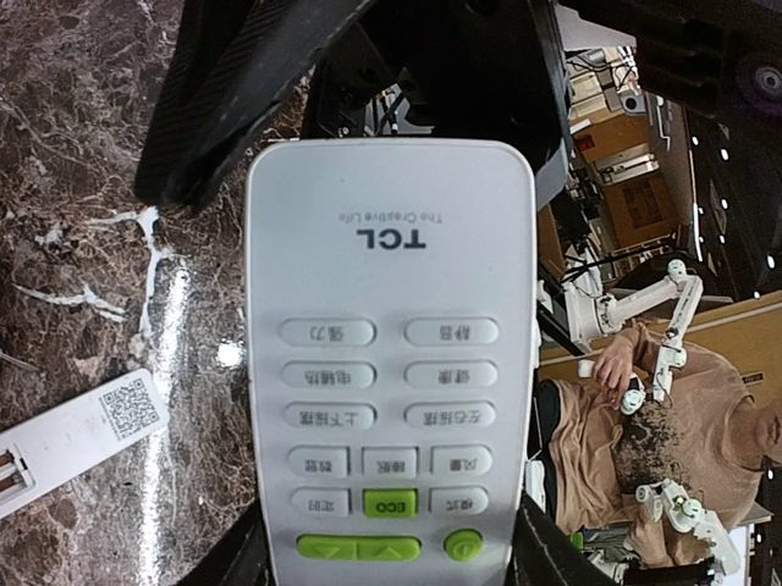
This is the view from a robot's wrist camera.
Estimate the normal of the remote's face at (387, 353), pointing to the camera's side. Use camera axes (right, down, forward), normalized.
x=0.05, y=0.04, z=-1.00
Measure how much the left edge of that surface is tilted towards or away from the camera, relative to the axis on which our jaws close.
2° towards
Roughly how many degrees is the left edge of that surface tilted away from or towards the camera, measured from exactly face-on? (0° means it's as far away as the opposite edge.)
3° towards
